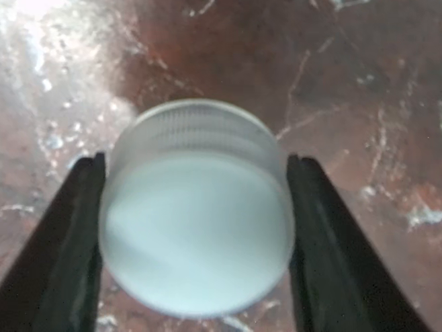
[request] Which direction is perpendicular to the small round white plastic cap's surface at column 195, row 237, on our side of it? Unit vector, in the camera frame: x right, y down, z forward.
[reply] (0.06, 0.61, -0.79)
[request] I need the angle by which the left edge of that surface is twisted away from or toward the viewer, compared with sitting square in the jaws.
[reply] Toward the viewer by 1 deg
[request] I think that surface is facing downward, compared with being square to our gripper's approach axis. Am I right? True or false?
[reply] False
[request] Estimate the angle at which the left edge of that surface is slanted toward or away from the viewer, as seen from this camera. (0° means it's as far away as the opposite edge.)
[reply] Toward the viewer by 1 deg
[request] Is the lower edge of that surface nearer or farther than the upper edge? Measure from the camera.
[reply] Farther
